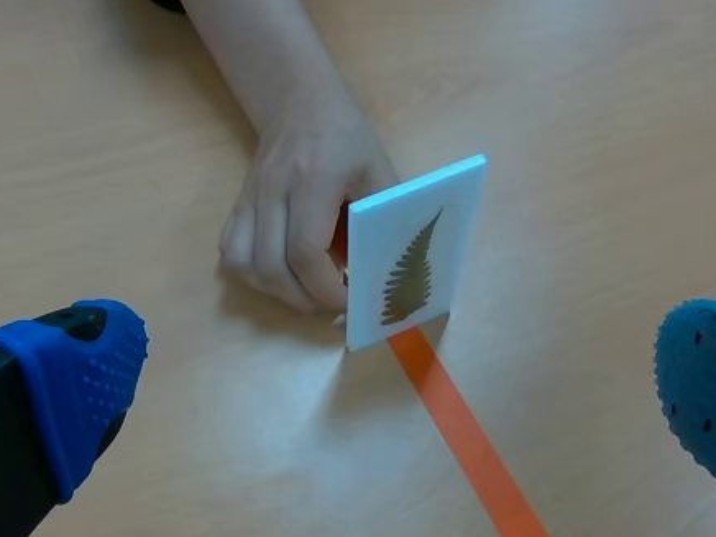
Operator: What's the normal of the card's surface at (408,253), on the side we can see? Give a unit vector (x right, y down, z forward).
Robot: (0.47, 0.69, -0.54)
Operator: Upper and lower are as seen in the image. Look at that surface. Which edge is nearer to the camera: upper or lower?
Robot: The upper edge
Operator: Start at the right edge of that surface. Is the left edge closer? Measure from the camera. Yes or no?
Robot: Yes
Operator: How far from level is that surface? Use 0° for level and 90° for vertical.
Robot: 85°
